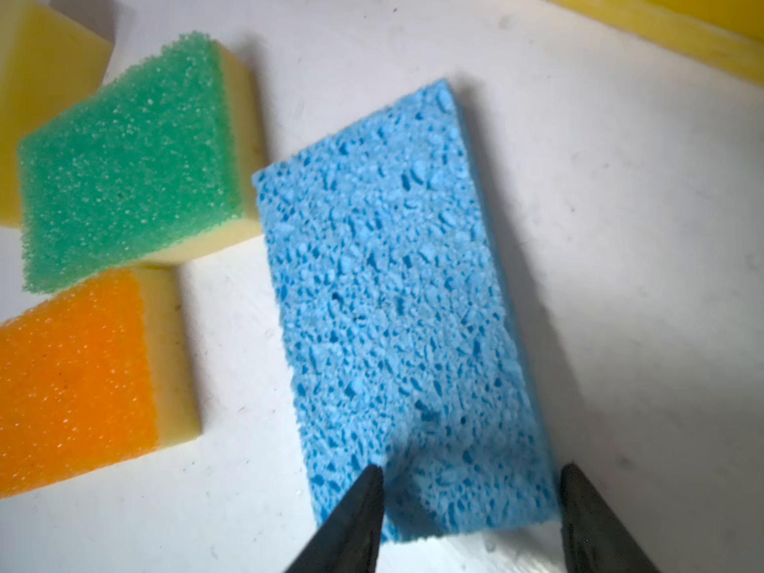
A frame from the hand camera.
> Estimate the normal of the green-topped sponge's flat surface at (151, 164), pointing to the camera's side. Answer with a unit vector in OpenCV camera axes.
x=-0.50, y=-0.05, z=-0.87
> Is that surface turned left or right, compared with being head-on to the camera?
left
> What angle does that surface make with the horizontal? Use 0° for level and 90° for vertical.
1 degree
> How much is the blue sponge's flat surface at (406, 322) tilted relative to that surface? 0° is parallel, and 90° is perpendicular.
0 degrees
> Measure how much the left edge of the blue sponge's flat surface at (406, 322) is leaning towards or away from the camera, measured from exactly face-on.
away by 26 degrees
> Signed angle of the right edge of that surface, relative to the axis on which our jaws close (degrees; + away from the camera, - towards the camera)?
-16
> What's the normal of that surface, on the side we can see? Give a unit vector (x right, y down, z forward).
x=-0.50, y=-0.05, z=-0.86
